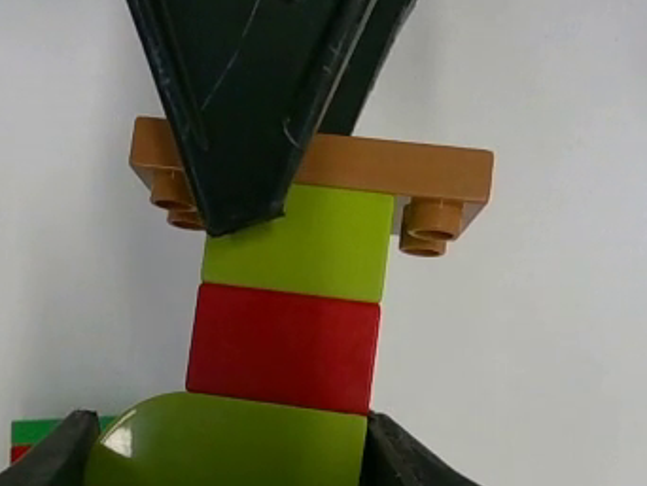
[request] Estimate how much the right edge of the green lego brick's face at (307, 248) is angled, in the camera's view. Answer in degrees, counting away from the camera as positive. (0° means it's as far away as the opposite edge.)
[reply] 0
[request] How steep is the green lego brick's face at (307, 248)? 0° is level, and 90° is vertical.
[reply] 16°.
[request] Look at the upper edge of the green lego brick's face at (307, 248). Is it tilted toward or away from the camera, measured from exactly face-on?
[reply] Away.
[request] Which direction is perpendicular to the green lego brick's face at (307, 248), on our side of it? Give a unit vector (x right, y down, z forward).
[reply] x=0.02, y=-0.23, z=-0.97
